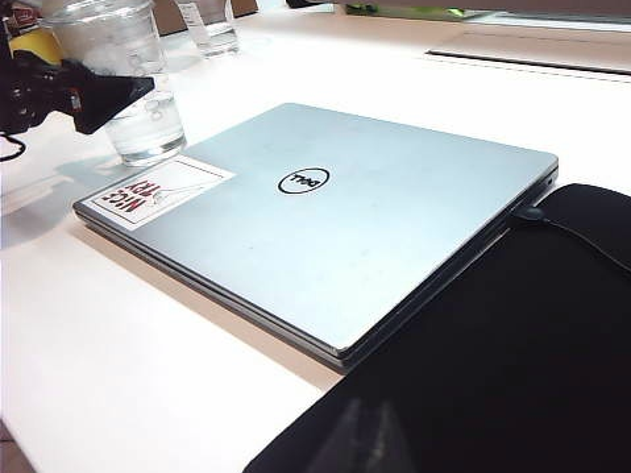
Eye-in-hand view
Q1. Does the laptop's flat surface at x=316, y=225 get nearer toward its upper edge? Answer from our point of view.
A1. no

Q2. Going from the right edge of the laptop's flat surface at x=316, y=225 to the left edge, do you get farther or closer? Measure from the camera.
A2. farther

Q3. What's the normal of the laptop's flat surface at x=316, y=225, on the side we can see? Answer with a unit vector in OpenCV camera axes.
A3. x=-0.24, y=-0.81, z=-0.53

